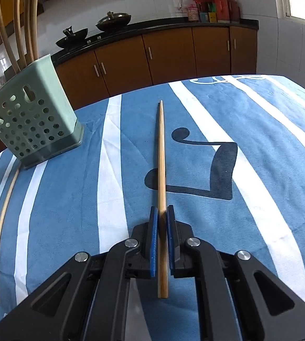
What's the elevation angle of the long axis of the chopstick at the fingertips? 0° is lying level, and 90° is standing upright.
1°.

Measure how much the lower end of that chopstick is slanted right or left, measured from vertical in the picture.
Right by 1°.

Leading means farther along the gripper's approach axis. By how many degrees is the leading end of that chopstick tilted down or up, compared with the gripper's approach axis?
Up by 34°.

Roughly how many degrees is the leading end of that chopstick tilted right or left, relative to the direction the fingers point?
Left by 1°.

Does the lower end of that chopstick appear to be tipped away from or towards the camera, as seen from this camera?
Towards.

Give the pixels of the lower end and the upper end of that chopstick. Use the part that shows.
<163, 298> and <161, 100>

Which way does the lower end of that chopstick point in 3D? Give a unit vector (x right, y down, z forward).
x=-0.03, y=0.76, z=-0.65

